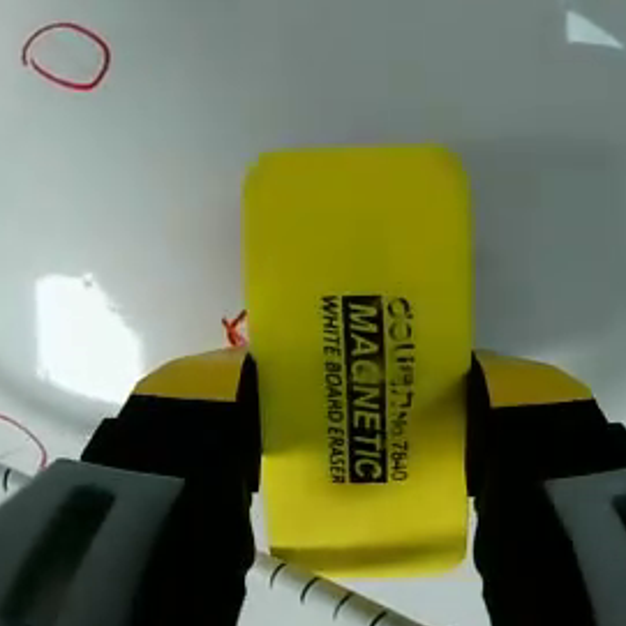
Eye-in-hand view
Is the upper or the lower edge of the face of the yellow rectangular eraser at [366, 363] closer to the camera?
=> upper
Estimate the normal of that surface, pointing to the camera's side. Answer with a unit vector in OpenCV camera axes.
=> (-0.09, 0.13, -0.99)
